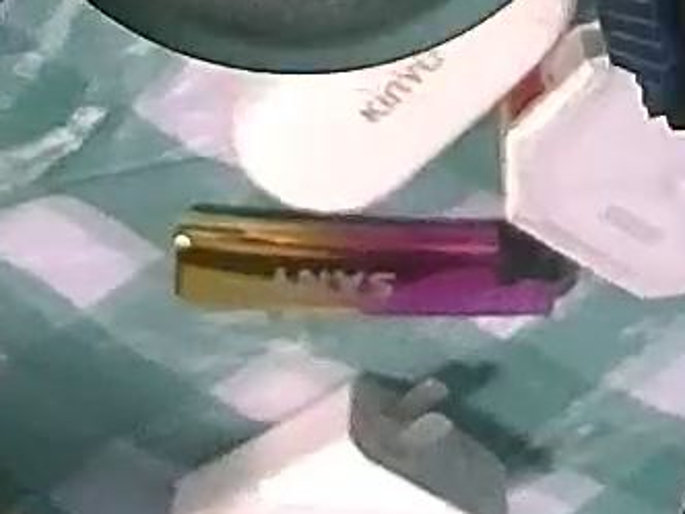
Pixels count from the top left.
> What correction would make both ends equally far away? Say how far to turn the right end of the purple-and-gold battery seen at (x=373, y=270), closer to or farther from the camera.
Turn it closer to the camera by 2°
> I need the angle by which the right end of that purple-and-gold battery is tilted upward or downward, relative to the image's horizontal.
Down by 2°
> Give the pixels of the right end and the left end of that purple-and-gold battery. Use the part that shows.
(x=574, y=270) and (x=172, y=254)
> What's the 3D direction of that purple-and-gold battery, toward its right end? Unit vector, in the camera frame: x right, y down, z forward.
x=1.00, y=0.07, z=0.00
